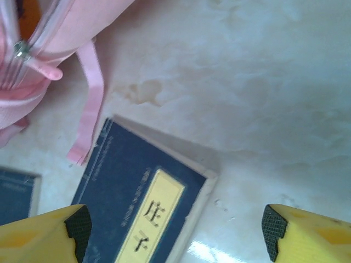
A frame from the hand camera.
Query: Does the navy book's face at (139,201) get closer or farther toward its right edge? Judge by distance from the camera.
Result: closer
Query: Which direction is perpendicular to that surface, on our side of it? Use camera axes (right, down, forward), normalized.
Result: x=-0.52, y=-0.17, z=-0.84
